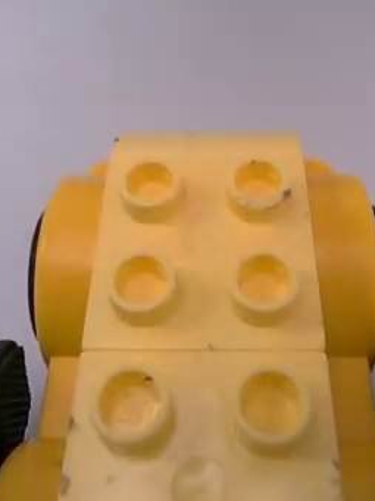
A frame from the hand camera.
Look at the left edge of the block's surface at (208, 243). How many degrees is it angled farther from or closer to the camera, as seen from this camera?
1° farther from the camera

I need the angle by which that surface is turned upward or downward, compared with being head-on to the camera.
28° upward

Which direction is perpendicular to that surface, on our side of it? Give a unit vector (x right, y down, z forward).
[-0.05, -0.45, -0.89]

